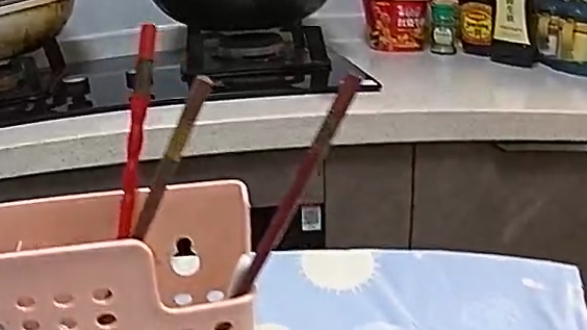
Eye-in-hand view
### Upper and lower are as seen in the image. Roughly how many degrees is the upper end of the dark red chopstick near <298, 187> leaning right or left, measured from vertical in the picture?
right by 28 deg

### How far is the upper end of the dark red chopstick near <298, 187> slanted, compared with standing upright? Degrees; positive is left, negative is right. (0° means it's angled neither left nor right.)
-29

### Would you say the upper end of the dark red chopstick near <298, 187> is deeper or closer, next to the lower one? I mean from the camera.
closer

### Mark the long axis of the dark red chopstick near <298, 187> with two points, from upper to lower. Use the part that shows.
<357, 74> and <237, 299>

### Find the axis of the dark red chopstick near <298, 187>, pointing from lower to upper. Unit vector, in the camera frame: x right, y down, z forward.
(0.46, -0.87, -0.16)

